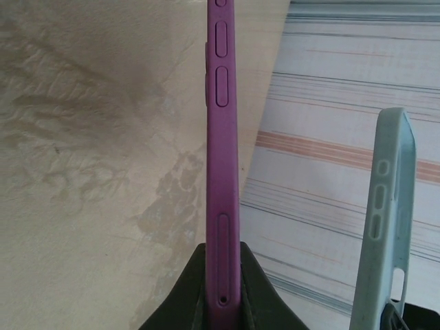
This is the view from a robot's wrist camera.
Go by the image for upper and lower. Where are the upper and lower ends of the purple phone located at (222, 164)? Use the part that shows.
(220, 0) and (223, 329)
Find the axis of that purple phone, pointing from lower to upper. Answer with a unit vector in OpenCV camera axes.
(-0.01, -0.98, 0.20)
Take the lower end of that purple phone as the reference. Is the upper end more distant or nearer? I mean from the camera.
more distant
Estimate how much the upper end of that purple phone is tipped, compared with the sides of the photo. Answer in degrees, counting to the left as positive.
1
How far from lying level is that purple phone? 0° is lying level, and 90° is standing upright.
18°
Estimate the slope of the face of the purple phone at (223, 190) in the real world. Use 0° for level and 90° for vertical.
71°
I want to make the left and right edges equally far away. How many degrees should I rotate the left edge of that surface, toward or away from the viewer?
turn it away from the viewer by 2°
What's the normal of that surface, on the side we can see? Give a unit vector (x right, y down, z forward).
(0.01, -0.20, -0.98)
